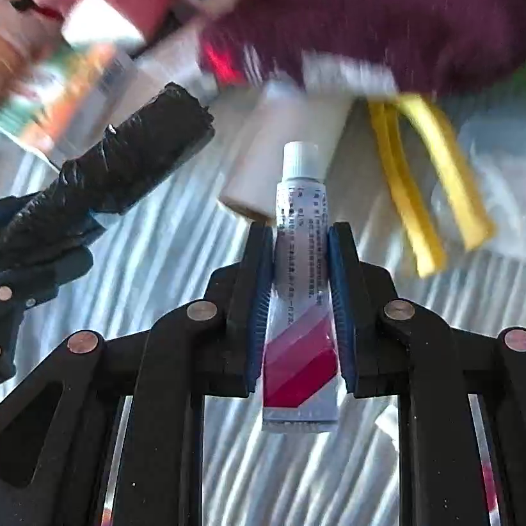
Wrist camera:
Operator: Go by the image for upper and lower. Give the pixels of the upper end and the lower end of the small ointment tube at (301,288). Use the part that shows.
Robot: (301,141) and (300,431)
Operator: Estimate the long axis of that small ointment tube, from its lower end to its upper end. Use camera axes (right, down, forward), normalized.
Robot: (0.05, -0.94, 0.34)
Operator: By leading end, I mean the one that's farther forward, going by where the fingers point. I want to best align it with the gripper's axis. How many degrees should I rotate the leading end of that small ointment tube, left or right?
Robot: 0°
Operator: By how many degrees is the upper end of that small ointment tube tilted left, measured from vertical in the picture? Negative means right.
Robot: 0
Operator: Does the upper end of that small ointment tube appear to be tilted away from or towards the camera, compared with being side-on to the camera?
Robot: Away
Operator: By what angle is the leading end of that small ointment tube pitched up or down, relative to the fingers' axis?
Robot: Up by 36°
